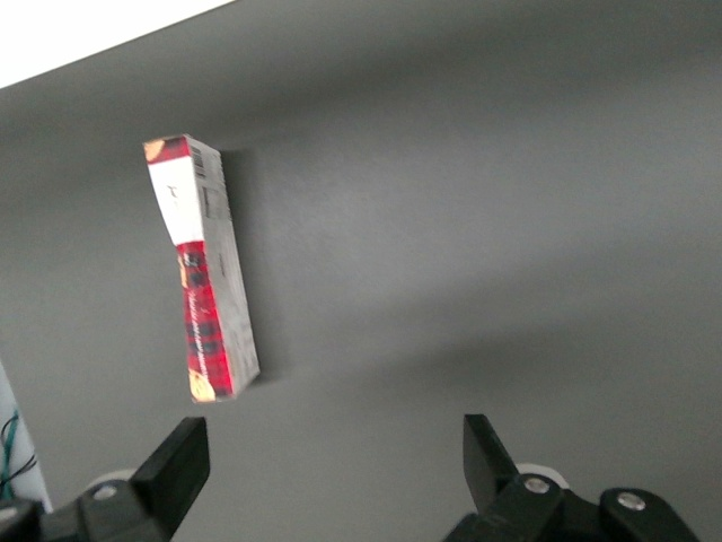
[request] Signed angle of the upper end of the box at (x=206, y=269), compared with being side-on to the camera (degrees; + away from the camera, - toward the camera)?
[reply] -1
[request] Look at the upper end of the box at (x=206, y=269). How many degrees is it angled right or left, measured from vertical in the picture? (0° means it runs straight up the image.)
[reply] 11° left.
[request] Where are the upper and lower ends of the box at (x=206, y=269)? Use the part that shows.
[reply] (x=182, y=135) and (x=231, y=398)
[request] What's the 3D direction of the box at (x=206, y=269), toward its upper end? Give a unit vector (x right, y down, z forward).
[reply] (-0.15, -0.99, -0.08)
